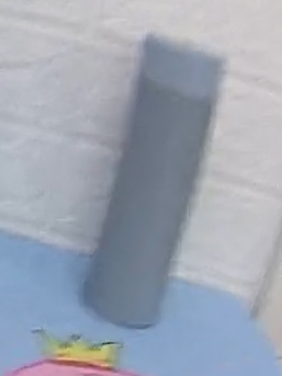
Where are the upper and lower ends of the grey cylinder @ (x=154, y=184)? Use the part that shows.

(x=181, y=43) and (x=116, y=323)

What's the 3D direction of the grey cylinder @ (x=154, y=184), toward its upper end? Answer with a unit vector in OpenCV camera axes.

[0.26, -0.93, -0.24]

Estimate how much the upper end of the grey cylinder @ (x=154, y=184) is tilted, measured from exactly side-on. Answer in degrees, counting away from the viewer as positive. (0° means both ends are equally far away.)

-14

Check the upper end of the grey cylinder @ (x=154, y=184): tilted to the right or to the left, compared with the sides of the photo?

To the right.

